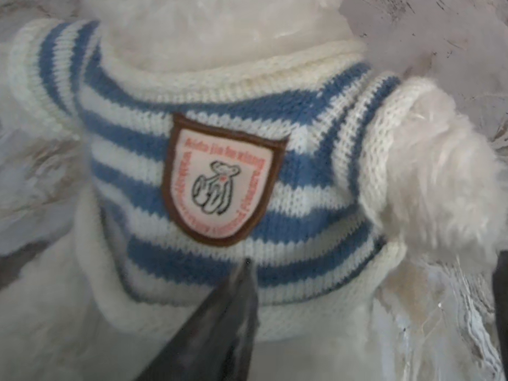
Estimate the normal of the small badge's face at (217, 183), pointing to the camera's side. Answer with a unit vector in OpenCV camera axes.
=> x=-0.36, y=0.36, z=-0.86
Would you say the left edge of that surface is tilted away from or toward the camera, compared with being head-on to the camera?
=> away from the camera
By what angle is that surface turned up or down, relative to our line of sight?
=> down by 22 degrees
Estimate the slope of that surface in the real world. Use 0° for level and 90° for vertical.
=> 47 degrees
